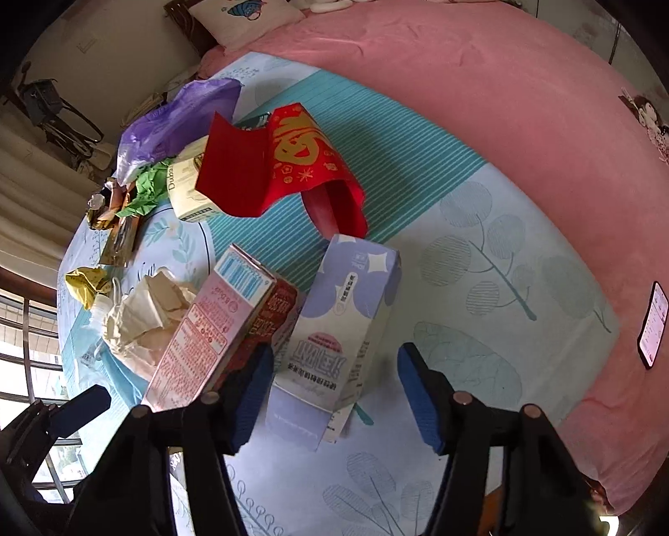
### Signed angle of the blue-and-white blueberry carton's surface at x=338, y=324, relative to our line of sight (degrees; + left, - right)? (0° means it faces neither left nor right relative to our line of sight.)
11

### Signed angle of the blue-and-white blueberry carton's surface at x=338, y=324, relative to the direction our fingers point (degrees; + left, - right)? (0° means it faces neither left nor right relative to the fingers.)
14

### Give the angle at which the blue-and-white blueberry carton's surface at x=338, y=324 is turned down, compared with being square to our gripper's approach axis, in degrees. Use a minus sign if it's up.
-31

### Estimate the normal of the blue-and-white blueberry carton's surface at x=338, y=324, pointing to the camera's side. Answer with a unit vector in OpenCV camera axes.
(-0.21, -0.31, -0.93)

